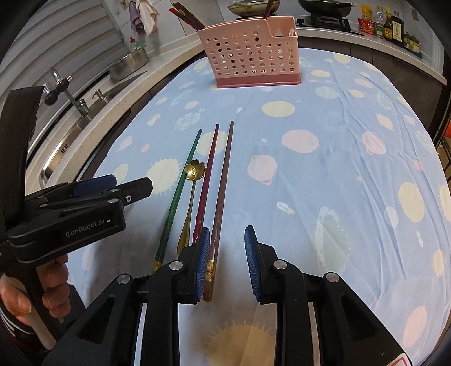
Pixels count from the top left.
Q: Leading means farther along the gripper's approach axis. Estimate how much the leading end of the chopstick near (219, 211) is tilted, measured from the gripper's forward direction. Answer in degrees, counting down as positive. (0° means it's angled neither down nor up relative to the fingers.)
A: -44
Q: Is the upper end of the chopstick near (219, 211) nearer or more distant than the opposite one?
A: more distant
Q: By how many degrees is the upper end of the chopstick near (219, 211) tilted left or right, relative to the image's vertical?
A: 8 deg right
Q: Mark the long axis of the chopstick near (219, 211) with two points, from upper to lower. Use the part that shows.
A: (232, 120) and (207, 301)
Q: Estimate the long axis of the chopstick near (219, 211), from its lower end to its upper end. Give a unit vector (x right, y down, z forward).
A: (0.11, -0.83, 0.55)
